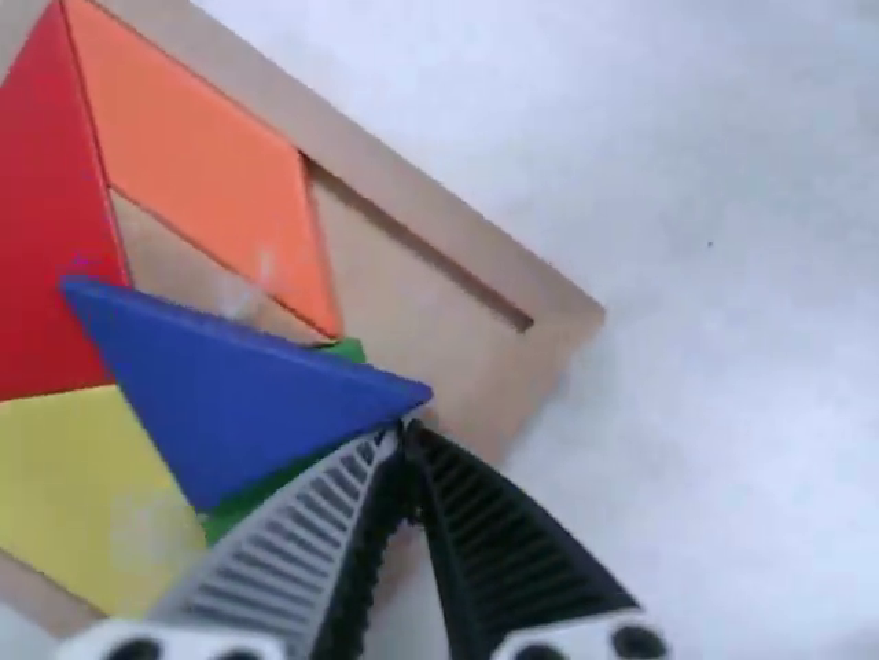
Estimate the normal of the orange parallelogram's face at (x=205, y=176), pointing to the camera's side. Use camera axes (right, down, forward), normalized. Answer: [-0.01, 0.21, -0.98]
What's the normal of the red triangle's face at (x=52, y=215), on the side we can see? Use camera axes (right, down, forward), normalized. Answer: [-0.01, 0.19, -0.98]
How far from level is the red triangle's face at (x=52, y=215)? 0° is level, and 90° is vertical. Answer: 4°
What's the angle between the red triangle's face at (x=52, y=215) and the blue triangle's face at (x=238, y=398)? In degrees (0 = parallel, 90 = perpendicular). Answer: 5°
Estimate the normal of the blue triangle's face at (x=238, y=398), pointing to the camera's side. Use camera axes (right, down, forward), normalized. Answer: [-0.04, 0.27, -0.96]
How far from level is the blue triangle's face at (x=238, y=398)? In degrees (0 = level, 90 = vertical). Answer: 4°
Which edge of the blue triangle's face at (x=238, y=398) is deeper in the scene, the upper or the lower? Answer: the lower edge
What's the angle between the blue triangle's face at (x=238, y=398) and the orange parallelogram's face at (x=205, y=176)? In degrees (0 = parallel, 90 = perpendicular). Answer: 4°
